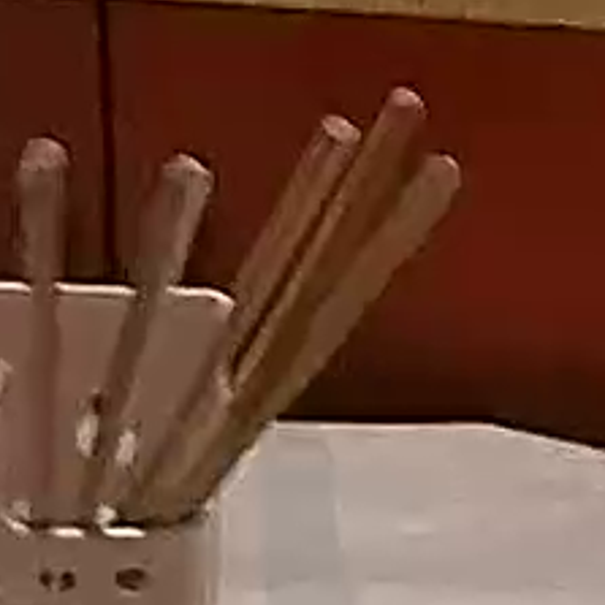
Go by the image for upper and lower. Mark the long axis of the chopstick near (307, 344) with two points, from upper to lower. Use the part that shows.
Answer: (455, 159) and (157, 527)
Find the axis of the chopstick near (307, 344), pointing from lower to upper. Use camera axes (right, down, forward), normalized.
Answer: [0.51, -0.65, -0.57]
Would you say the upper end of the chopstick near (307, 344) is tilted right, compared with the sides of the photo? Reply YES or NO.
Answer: YES
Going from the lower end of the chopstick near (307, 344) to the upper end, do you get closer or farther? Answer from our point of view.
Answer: Closer.
